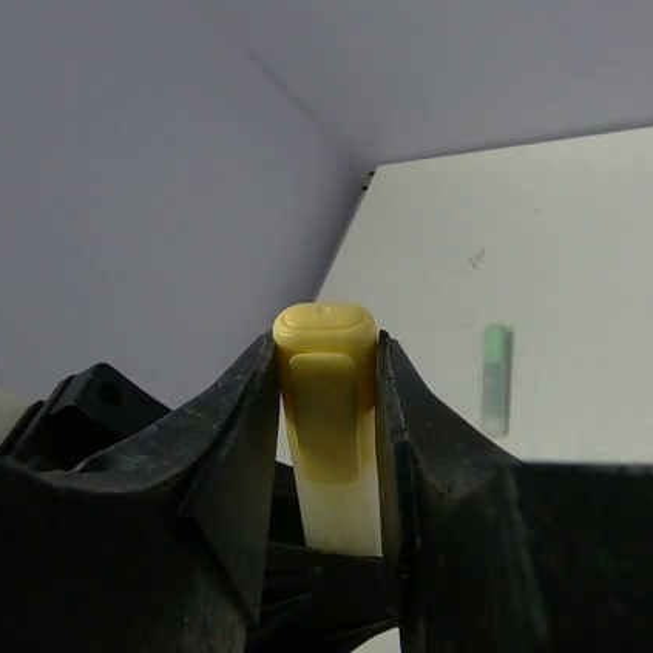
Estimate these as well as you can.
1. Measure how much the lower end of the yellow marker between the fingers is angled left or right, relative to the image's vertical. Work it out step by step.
Ends: lower (x=341, y=559); upper (x=325, y=302)
Result: right by 4 deg
